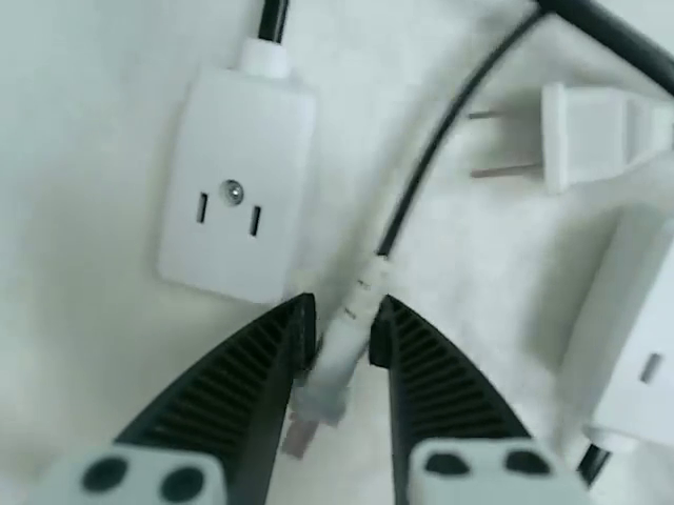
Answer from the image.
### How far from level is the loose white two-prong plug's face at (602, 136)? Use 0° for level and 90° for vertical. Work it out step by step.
Normal (right, down, forward): x=-0.15, y=0.16, z=-0.98
Up: x=-0.16, y=0.24, z=-0.96
Result: 5 degrees.

